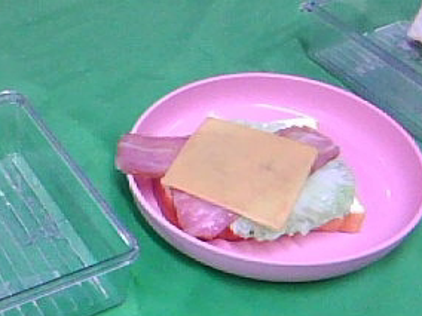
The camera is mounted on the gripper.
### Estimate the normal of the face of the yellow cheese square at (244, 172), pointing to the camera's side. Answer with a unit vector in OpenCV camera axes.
[0.07, -0.64, -0.76]

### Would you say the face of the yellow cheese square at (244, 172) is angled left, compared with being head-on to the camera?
Nope

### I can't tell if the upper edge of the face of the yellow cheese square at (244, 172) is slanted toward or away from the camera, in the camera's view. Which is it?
Away

